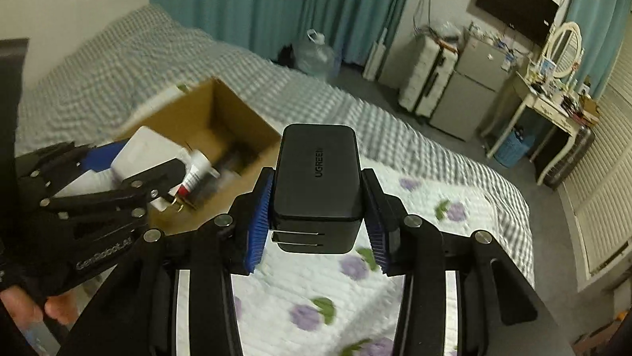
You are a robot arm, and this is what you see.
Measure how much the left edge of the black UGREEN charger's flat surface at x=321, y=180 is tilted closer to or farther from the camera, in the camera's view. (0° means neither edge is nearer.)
Closer by 6°
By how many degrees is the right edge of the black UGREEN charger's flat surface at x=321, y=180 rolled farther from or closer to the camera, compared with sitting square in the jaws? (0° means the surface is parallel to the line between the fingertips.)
Farther by 4°
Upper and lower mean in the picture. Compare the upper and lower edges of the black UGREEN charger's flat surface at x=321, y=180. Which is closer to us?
Lower
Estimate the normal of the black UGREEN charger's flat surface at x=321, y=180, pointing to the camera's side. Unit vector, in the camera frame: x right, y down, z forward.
x=0.07, y=-0.63, z=-0.77
